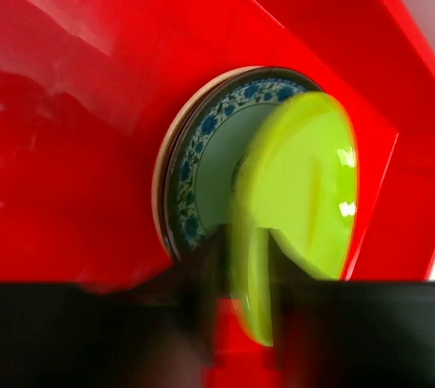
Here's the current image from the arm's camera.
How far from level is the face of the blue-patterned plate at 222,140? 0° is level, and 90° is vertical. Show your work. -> Normal (right, down, forward): x=0.52, y=0.19, z=-0.83
Up: x=0.51, y=0.21, z=-0.83
Result: 1 degree
